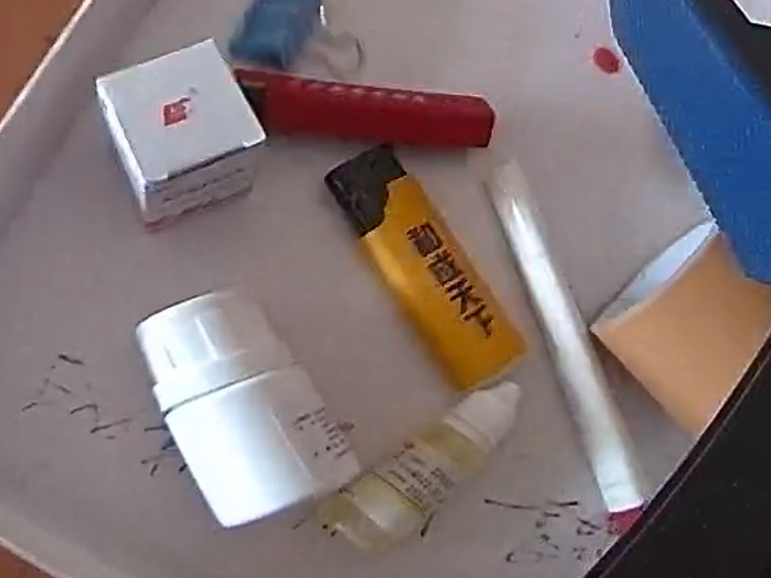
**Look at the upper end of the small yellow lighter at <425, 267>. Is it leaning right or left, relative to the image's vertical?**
Left

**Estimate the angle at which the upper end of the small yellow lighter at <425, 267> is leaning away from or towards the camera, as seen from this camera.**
Away from the camera by 1°

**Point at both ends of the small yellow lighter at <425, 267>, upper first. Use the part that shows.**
<352, 156> and <499, 374>

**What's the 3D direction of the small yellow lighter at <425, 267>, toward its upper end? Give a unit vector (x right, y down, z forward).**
(-0.52, -0.85, 0.02)

